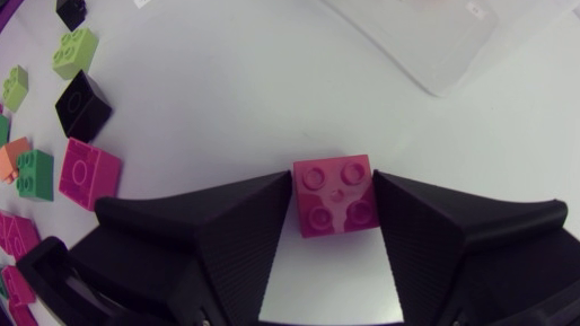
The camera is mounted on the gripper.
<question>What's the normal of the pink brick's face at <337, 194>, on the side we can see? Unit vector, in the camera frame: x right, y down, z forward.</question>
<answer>[-0.07, -0.11, -0.99]</answer>
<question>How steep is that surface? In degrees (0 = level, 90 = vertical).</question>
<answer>6°</answer>
